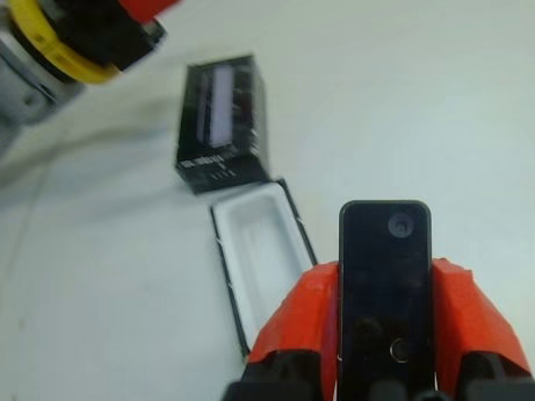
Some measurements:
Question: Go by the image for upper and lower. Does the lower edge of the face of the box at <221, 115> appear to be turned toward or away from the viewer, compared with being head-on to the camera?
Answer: Toward.

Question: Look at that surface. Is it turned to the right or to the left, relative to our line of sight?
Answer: Left.

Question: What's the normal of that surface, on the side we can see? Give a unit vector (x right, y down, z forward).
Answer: x=-0.33, y=-0.65, z=-0.69

